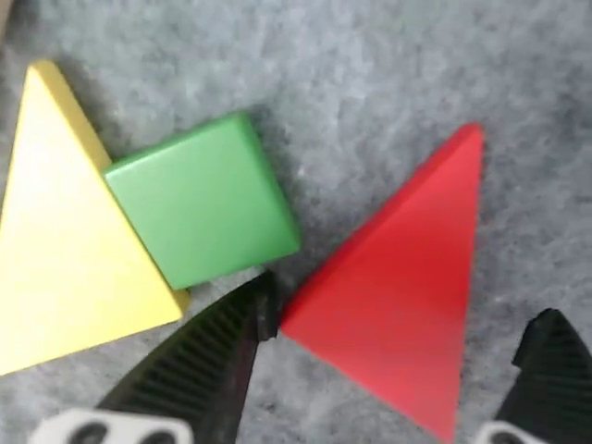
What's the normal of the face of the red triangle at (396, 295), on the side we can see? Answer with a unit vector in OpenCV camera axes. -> (0.01, 0.44, -0.90)
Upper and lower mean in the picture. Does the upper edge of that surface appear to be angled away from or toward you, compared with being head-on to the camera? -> toward
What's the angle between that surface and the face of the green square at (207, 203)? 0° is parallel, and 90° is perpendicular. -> 2 deg
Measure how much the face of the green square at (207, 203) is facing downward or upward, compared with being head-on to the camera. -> down by 25 deg
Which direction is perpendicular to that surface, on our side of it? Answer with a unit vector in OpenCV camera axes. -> (-0.03, 0.45, -0.89)
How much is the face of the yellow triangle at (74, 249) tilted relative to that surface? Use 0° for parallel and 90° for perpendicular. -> 1 deg
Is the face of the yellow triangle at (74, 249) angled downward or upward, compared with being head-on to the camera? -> down
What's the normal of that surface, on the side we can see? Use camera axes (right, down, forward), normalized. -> (-0.02, 0.43, -0.90)
